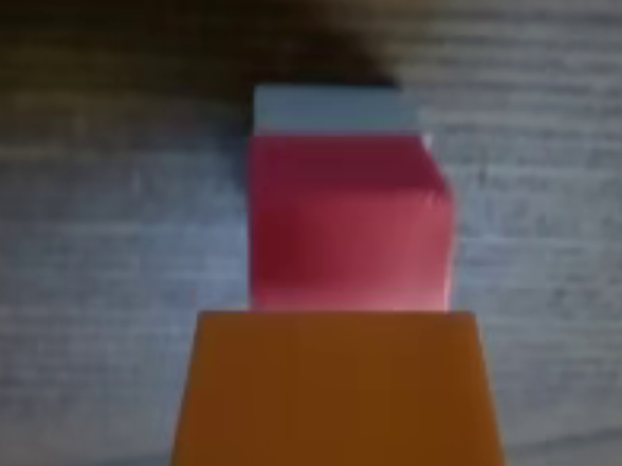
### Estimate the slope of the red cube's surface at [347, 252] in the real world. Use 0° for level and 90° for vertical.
5°

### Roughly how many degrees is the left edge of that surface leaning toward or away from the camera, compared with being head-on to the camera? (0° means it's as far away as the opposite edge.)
Toward by 2°

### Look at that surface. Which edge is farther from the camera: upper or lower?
Lower

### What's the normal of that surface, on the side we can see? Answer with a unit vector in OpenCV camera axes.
(-0.01, 0.34, -0.94)

